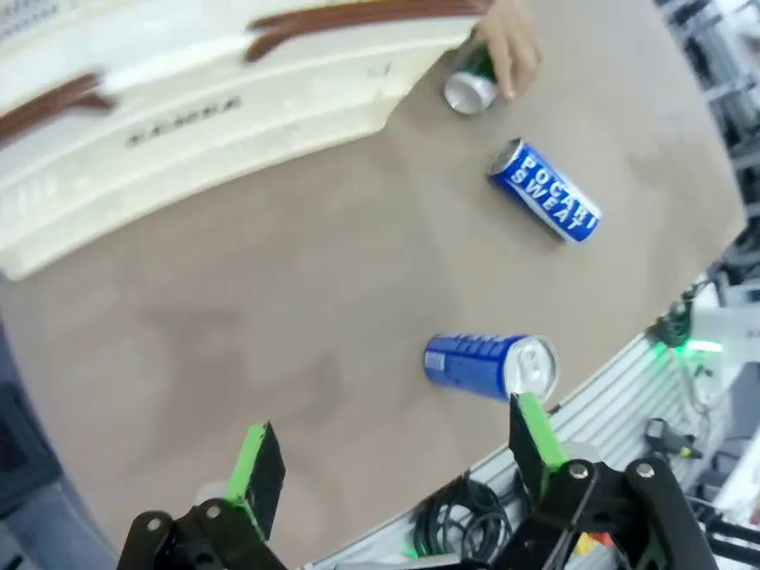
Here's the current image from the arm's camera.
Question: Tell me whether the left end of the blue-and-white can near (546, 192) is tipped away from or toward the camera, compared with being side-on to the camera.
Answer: Toward the camera

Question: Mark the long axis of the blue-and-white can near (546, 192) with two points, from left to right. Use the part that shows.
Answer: (498, 152) and (591, 233)

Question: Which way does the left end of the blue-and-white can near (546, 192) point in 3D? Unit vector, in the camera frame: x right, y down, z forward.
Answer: [-0.82, -0.52, -0.24]

